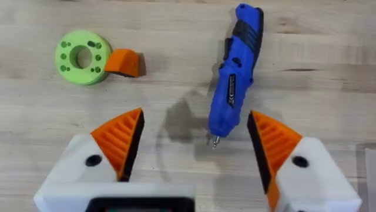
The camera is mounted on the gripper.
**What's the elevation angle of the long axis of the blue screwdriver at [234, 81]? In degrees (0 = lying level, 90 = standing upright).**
3 deg

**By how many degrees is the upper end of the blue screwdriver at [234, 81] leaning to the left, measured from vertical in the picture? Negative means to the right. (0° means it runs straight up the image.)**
-17

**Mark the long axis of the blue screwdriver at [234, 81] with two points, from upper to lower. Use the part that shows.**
[257, 6] and [213, 148]

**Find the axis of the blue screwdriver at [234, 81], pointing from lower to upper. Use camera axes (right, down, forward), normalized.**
[0.29, -0.96, -0.01]

